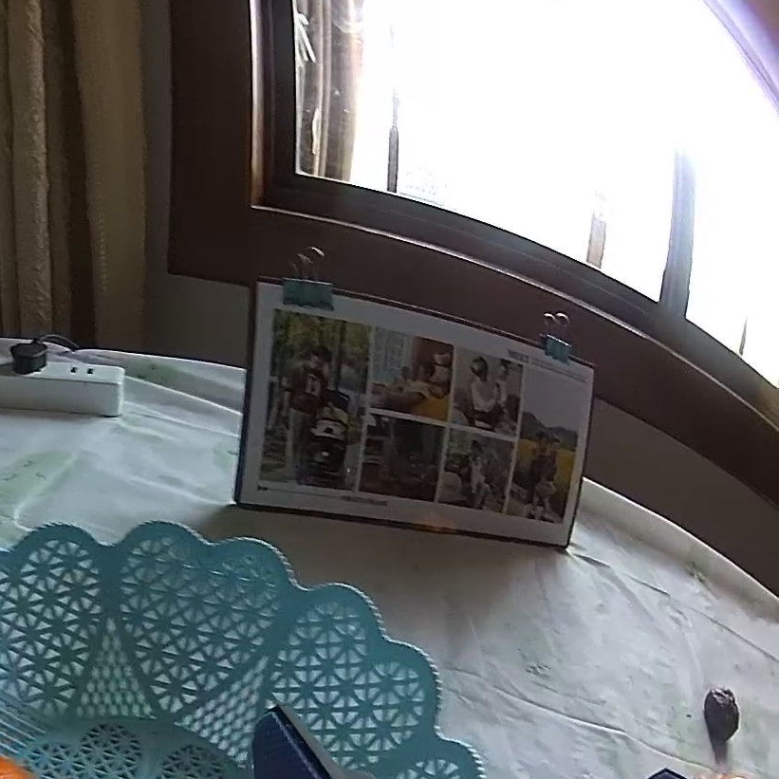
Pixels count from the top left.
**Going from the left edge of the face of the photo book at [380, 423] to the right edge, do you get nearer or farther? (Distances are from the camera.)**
farther

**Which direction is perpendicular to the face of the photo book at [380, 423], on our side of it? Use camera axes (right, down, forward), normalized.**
[0.42, 0.06, -0.91]

